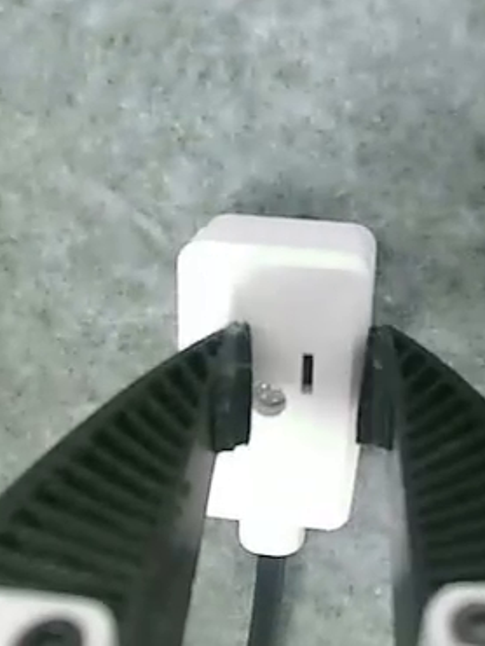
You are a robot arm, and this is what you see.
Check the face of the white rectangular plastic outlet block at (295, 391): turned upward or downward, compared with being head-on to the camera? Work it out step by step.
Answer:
Normal (right, down, forward): (-0.18, 0.39, -0.90)
Result: down
